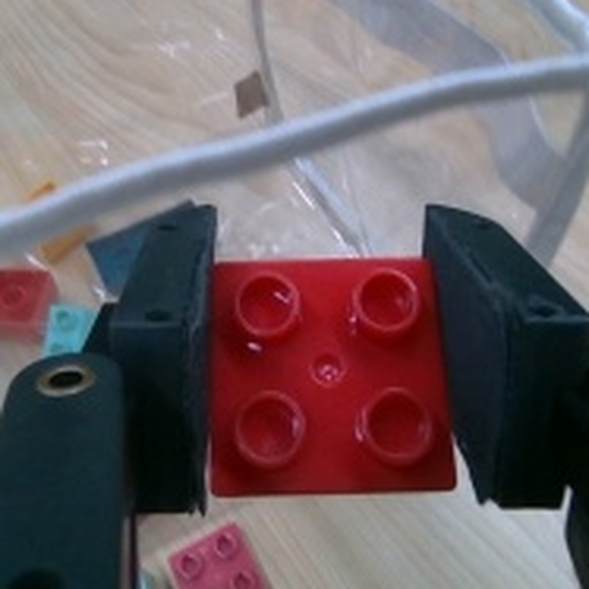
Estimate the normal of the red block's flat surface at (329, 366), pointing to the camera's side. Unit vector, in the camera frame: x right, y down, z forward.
x=-0.01, y=-0.29, z=-0.96

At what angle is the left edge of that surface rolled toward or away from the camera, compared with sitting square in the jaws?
away by 3 degrees

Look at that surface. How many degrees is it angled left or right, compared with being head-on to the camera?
right by 2 degrees

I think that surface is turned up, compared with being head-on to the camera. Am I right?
yes

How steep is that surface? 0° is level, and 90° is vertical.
13 degrees

